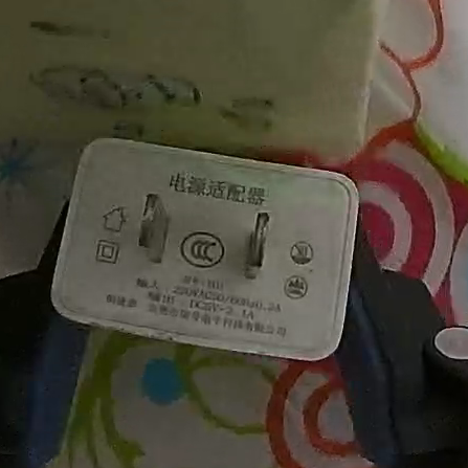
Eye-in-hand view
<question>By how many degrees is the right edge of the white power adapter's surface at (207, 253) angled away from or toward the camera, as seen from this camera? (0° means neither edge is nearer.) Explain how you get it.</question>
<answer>Normal (right, down, forward): [-0.03, -0.11, -0.99]
Result: toward the camera by 4°</answer>
